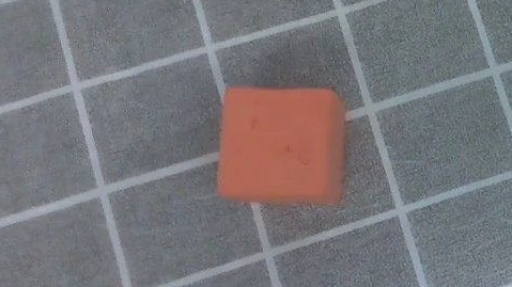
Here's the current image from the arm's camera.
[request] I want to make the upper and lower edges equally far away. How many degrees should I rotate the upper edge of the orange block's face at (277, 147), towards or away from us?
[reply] turn it towards us by 6 degrees
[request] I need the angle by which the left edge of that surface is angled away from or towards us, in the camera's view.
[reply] away by 6 degrees
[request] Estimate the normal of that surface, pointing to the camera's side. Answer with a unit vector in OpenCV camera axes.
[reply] x=-0.12, y=-0.10, z=-0.99
